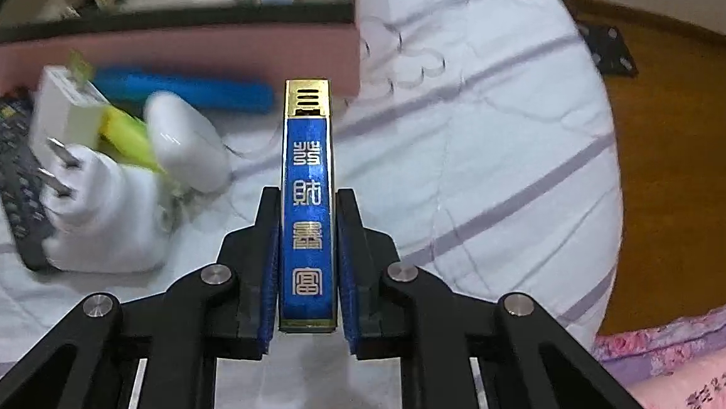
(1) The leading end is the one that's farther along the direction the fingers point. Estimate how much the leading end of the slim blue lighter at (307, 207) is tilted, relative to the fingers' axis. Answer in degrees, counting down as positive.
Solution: -41
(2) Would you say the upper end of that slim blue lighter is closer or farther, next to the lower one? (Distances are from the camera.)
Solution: farther
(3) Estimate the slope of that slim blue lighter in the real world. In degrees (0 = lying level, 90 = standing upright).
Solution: 2°
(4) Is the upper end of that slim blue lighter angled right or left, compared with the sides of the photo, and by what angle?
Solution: 1° right
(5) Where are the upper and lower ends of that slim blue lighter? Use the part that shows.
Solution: (309, 79) and (305, 333)
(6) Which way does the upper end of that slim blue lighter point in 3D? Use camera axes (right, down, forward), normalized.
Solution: [-0.05, -0.94, 0.33]
